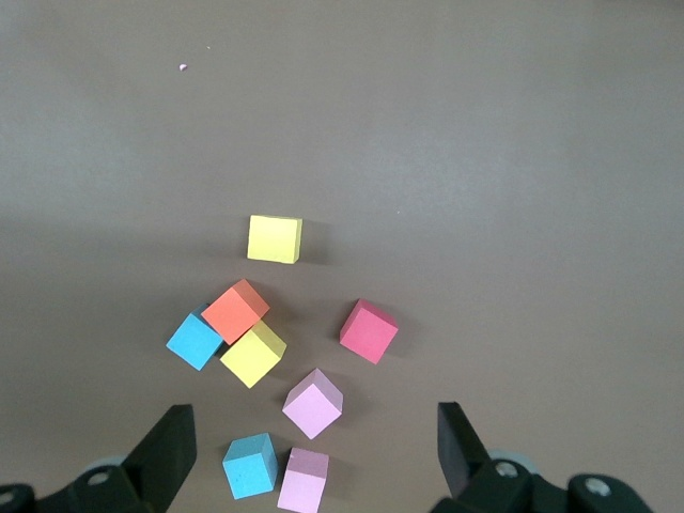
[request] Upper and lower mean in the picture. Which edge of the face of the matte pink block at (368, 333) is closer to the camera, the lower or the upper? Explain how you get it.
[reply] Normal (right, down, forward): x=-0.07, y=0.12, z=-0.99
Result: upper
